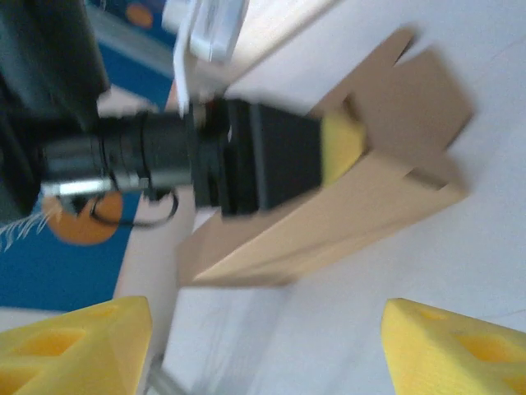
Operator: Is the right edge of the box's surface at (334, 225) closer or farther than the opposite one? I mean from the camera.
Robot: farther
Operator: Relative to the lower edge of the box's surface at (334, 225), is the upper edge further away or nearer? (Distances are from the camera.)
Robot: nearer
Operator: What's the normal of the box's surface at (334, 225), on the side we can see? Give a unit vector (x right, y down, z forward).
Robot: [0.20, 0.85, -0.49]
